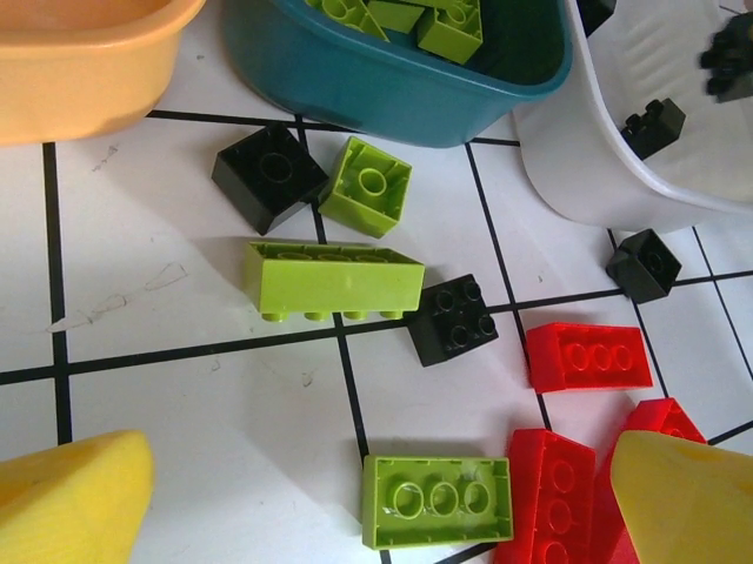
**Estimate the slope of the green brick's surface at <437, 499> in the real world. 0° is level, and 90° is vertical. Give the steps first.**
Normal (right, down, forward): [0.42, -0.26, -0.87]
Up: [0.43, -0.30, -0.85]
Result: 3°

